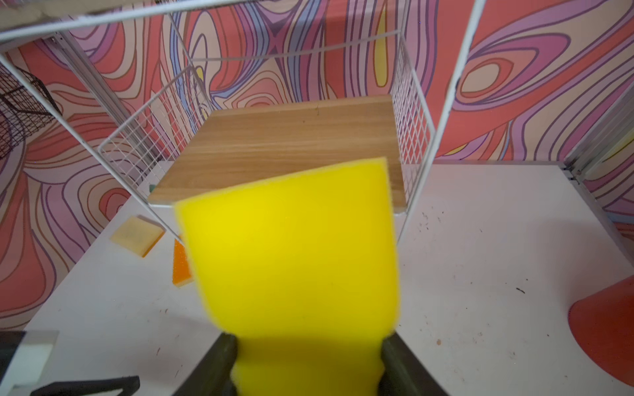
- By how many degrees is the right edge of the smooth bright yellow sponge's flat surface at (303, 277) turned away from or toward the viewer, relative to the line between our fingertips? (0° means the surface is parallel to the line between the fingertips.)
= Toward the viewer by 3 degrees
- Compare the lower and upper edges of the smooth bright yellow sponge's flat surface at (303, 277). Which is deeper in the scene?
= The lower edge
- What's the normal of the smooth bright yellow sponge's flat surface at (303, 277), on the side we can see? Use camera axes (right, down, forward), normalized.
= x=0.02, y=0.13, z=-0.99
